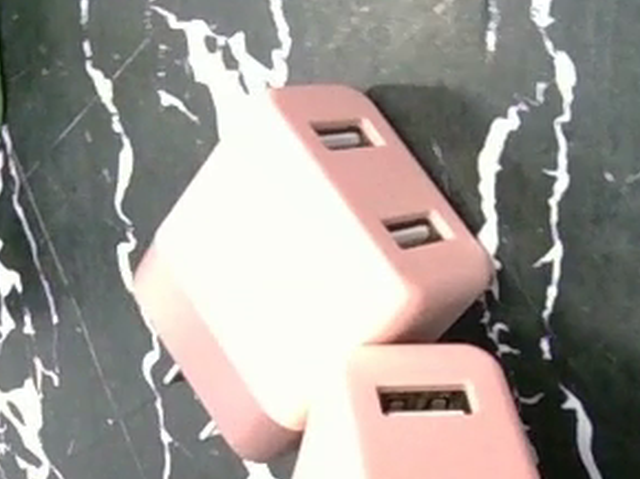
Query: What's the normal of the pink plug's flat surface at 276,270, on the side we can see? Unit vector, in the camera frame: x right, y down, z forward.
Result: (-0.61, 0.00, -0.79)
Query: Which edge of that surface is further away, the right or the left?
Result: left
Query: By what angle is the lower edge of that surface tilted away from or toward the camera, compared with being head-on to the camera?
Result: away by 2°
